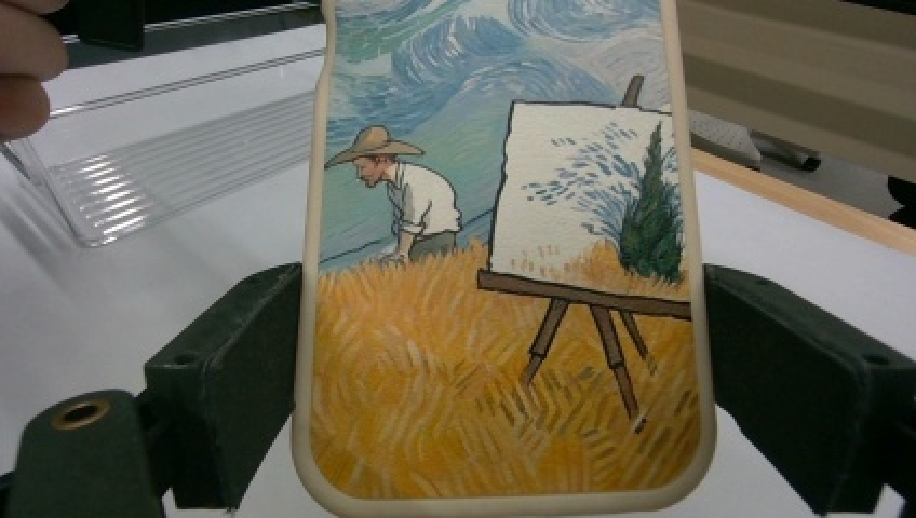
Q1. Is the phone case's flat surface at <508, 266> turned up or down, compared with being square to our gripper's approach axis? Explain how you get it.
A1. Normal (right, down, forward): x=-0.01, y=-0.18, z=-0.98
Fingers: x=-0.01, y=-0.31, z=0.95
Result: Up.

